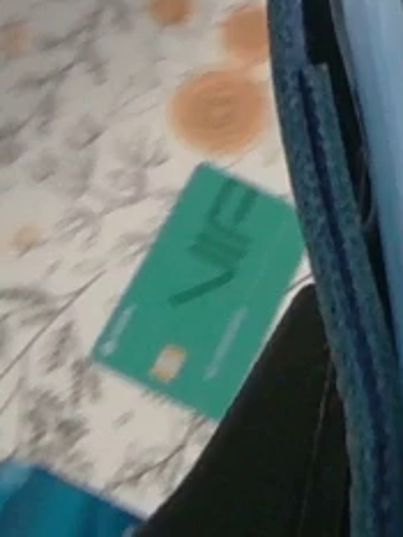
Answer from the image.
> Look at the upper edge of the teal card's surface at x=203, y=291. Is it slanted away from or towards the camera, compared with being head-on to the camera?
Away from the camera
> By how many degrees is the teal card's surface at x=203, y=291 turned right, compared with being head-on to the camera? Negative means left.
3
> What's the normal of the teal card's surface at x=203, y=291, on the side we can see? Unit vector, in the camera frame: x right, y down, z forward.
x=0.05, y=-0.32, z=-0.95
